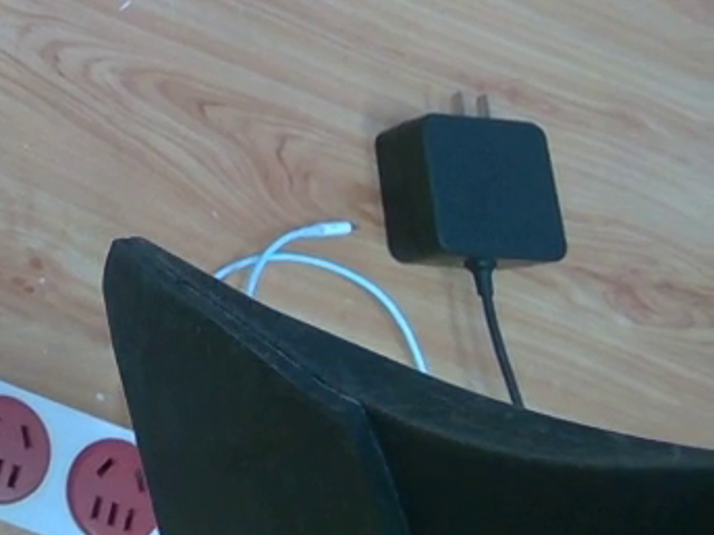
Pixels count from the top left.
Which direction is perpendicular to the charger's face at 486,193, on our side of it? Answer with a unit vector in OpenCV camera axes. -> x=0.60, y=-0.16, z=-0.79
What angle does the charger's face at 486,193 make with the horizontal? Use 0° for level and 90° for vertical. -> 1 degree
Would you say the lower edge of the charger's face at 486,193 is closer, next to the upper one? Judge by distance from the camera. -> Yes
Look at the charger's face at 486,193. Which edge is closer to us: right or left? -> Left
